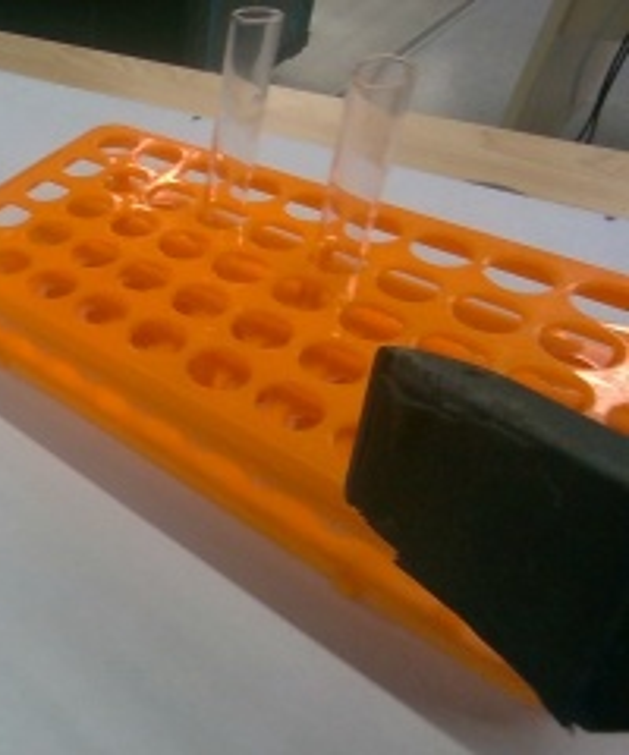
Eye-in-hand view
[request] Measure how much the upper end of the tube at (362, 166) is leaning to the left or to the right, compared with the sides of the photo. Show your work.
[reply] Ends: upper (388, 55); lower (338, 267)
Result: Right by 13°.
